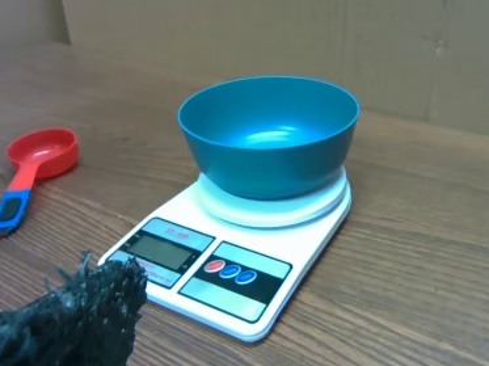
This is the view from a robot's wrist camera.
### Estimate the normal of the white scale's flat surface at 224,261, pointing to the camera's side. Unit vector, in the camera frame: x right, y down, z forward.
(-0.12, -0.79, -0.61)

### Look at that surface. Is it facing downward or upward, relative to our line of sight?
upward

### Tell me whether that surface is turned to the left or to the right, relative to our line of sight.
to the left

